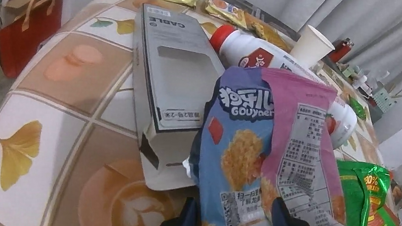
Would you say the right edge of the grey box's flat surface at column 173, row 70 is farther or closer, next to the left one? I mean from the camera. farther
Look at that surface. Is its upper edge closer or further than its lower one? further
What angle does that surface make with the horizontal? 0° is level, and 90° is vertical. 3°
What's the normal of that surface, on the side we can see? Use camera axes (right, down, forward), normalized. (0.40, -0.61, -0.69)
